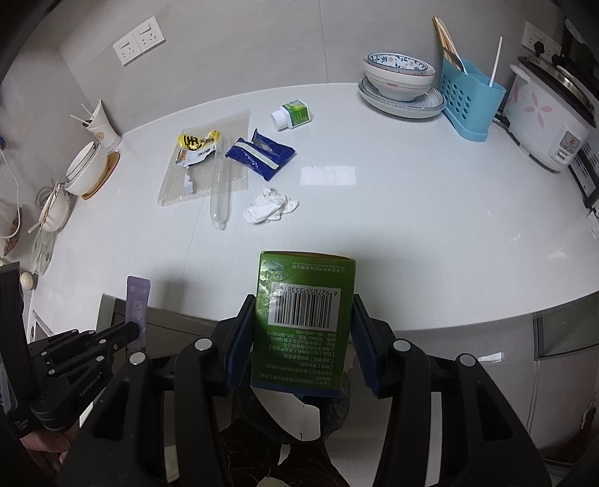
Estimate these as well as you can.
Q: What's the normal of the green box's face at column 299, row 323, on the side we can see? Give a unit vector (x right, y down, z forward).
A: [-0.08, -0.17, -0.98]
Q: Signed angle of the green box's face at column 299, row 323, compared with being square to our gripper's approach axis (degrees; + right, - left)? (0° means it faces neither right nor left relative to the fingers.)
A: -4
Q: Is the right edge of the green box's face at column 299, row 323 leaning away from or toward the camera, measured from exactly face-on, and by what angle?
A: 5 degrees toward the camera
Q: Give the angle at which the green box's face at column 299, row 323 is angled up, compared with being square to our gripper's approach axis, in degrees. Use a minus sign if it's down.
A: 24
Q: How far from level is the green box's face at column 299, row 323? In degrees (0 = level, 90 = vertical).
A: 17 degrees
